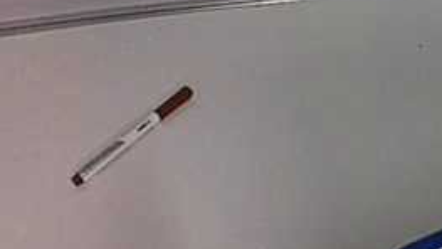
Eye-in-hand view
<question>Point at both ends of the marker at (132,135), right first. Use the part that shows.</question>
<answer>(191,89) and (73,182)</answer>
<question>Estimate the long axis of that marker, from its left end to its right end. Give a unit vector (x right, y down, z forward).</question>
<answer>(0.73, -0.57, 0.37)</answer>
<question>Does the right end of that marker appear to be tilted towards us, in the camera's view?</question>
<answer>no</answer>
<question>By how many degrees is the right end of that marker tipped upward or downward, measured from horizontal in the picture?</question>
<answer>up by 38 degrees</answer>
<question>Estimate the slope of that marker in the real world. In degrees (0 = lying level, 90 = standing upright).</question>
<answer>2 degrees</answer>
